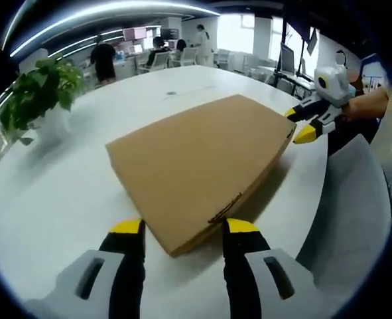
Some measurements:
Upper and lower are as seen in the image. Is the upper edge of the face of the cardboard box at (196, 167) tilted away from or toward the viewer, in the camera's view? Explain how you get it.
Normal (right, down, forward): [0.06, -0.67, -0.74]
Result: away from the viewer
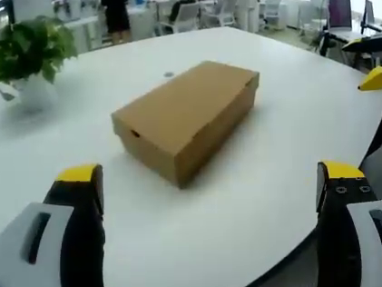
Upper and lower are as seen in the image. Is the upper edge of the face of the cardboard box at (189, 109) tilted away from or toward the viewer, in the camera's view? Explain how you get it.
Normal (right, down, forward): [-0.06, -0.70, -0.71]
Result: away from the viewer
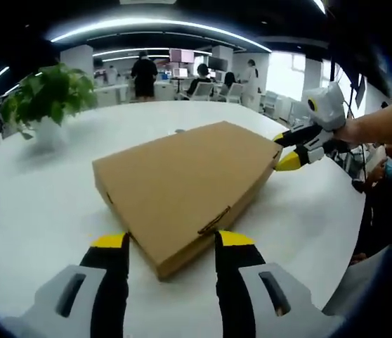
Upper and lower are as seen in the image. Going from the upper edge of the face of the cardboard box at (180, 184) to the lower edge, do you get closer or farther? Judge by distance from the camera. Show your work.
Normal (right, down, forward): [0.12, -0.79, -0.59]
Result: closer
